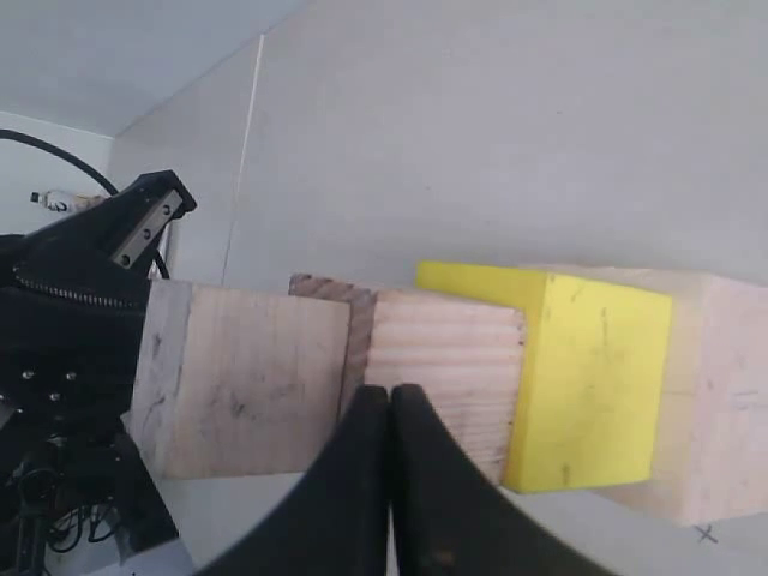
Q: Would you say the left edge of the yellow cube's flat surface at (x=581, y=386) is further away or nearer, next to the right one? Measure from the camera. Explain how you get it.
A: Normal (right, down, forward): (0.53, 0.07, -0.85)
Result: Nearer.
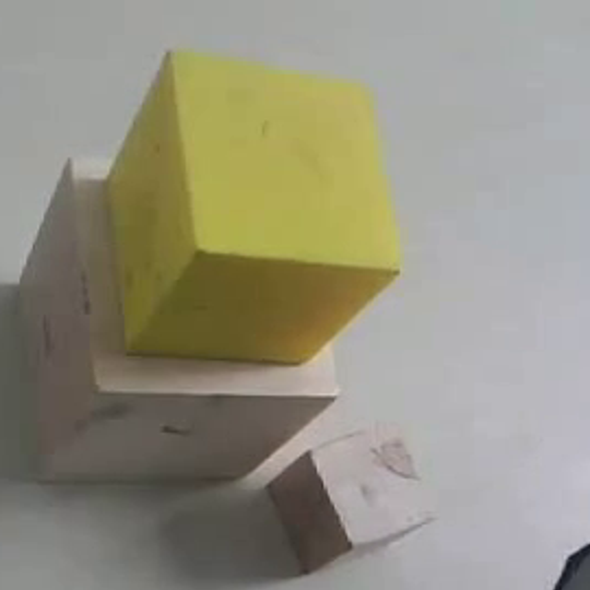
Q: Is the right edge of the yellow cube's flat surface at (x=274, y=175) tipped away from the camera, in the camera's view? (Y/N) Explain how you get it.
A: Normal (right, down, forward): (0.42, -0.48, -0.77)
Result: Y
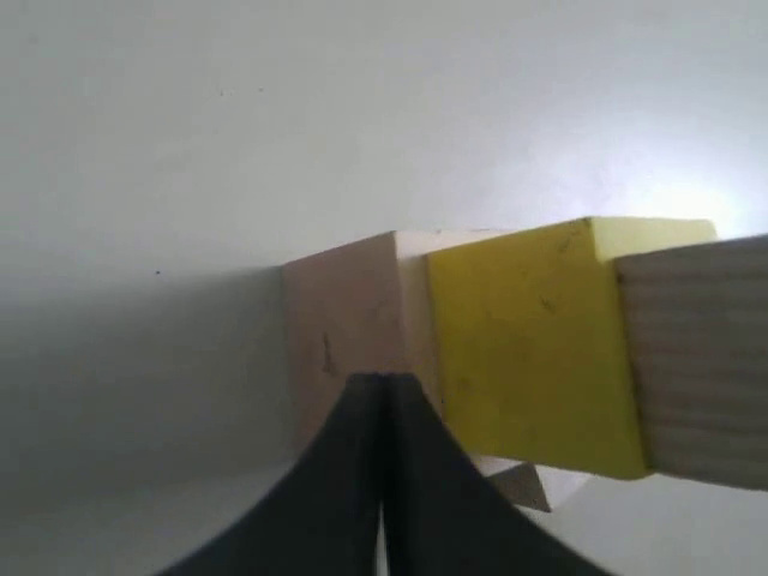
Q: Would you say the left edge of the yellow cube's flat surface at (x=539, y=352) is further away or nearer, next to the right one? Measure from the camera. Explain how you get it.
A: Normal (right, down, forward): (-0.80, 0.06, -0.60)
Result: Further away.
